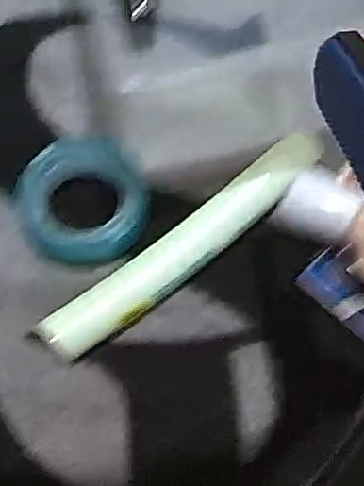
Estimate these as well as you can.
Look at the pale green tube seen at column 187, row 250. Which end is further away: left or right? Right
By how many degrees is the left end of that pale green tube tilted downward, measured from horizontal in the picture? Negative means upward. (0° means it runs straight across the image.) 38
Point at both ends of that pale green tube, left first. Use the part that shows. column 47, row 348 and column 315, row 135
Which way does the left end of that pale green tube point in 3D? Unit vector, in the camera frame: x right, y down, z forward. (-0.74, 0.62, -0.27)
